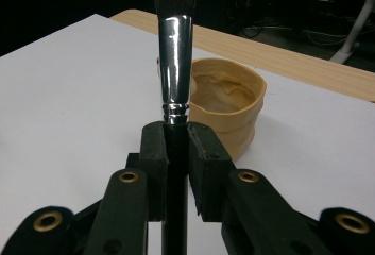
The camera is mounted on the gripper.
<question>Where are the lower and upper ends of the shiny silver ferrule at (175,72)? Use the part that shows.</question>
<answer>(175,123) and (175,15)</answer>
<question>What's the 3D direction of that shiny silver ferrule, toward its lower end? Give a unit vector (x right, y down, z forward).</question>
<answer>(-0.01, 0.98, 0.21)</answer>
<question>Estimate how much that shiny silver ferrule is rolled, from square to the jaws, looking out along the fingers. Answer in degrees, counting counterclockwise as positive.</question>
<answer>2</answer>
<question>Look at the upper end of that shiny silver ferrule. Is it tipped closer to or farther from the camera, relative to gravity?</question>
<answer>Farther</answer>
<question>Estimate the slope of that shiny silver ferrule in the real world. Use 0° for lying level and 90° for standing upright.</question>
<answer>54°</answer>
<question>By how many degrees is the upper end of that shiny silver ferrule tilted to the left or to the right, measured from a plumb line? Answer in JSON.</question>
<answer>{"direction": "right", "degrees": 6}</answer>
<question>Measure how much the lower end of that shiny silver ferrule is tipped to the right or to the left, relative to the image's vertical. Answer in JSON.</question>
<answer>{"direction": "none", "degrees": 0}</answer>
